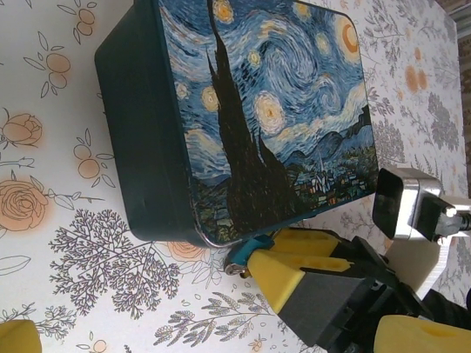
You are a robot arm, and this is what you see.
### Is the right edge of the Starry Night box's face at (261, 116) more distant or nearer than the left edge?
more distant

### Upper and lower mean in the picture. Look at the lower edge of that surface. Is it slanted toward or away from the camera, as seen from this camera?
toward

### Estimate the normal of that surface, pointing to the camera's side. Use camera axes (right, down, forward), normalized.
[0.66, -0.14, -0.74]

